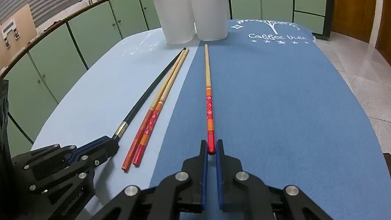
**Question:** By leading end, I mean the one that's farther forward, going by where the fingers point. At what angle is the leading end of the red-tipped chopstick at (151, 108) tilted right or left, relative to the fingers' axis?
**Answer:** right by 7 degrees

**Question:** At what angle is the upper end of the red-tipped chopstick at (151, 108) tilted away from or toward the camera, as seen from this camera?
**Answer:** away by 47 degrees

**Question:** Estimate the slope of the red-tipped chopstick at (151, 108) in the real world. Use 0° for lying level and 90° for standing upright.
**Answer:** 1 degree

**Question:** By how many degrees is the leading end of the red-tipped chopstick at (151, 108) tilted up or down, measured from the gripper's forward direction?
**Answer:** up by 29 degrees

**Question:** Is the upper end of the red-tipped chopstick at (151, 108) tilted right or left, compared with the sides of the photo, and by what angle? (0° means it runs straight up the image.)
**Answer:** right by 26 degrees

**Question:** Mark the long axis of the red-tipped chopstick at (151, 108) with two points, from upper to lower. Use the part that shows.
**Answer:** (184, 47) and (125, 171)

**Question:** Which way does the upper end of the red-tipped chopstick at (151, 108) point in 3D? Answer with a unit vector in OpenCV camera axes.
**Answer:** x=0.17, y=-0.71, z=0.68

